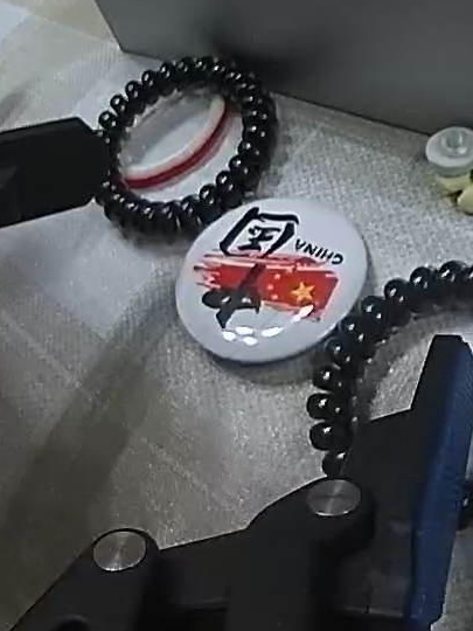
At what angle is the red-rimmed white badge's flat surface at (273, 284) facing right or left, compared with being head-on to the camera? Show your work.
Normal (right, down, forward): (-0.32, -0.54, -0.78)
Result: 20 degrees left

